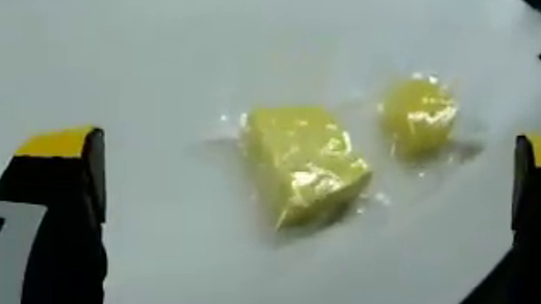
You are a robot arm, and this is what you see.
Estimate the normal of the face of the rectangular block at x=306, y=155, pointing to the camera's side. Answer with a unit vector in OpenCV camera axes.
[0.27, -0.54, -0.80]
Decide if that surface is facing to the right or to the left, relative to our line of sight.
right
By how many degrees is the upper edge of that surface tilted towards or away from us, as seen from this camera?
35° away
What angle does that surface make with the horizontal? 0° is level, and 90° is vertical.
2°
